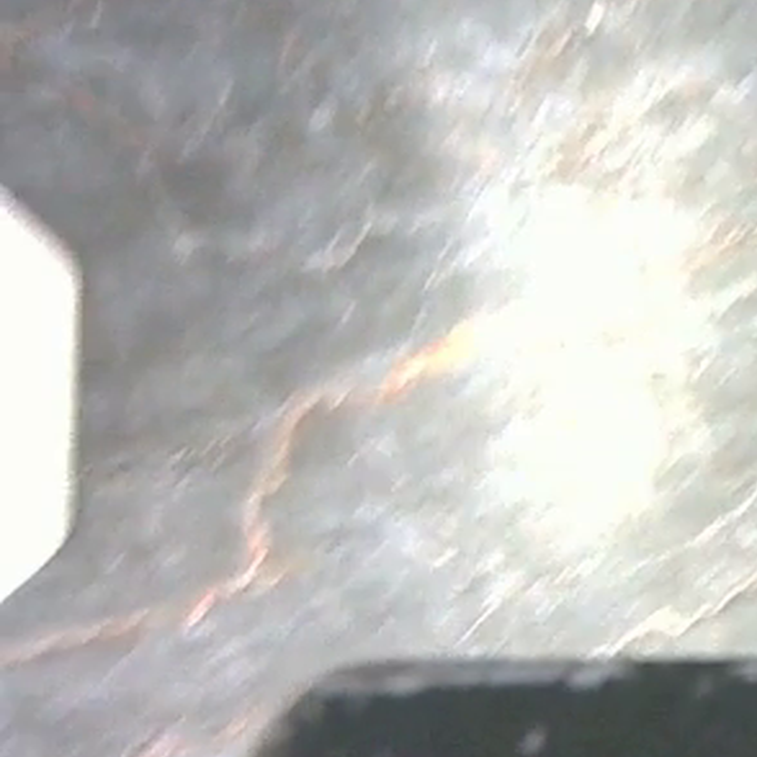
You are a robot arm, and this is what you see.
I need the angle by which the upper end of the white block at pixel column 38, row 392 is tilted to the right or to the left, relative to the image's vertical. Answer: Right by 1°
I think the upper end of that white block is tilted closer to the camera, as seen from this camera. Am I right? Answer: Yes
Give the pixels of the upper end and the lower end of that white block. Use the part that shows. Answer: column 41, row 194 and column 34, row 594
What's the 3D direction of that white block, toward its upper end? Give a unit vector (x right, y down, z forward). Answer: [0.03, -0.97, -0.24]
